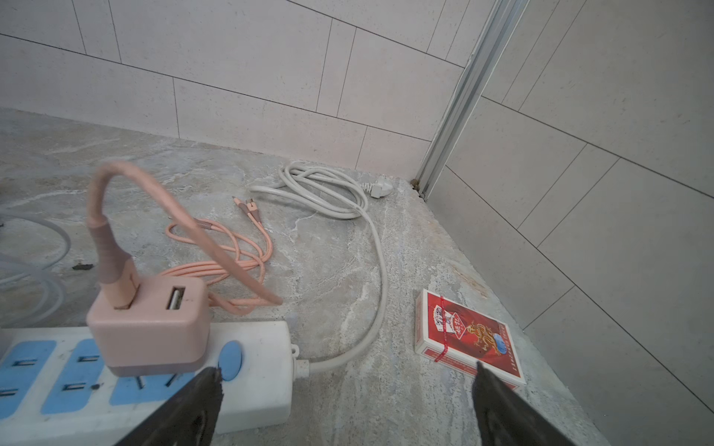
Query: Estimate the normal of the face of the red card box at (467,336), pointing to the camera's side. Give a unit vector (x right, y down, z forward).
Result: [0.29, -0.79, -0.55]
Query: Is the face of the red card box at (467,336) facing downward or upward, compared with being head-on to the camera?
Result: up
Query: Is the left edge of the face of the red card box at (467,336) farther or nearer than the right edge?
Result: nearer
